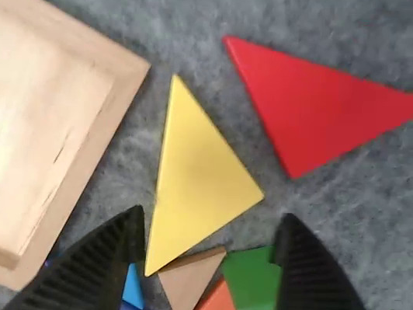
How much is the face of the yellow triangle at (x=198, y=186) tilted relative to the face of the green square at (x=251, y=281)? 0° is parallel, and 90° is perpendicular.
68°

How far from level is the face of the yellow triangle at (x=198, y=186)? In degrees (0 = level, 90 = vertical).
1°

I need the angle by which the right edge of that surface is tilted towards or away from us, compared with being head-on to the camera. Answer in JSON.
{"direction": "away", "degrees": 8}

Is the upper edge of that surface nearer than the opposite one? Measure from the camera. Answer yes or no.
Yes

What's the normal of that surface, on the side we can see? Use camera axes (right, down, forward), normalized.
x=0.16, y=0.25, z=-0.95

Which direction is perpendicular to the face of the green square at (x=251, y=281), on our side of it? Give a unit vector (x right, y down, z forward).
x=-0.17, y=-0.76, z=-0.63

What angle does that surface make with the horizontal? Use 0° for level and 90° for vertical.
69°

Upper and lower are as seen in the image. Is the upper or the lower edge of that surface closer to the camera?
Lower

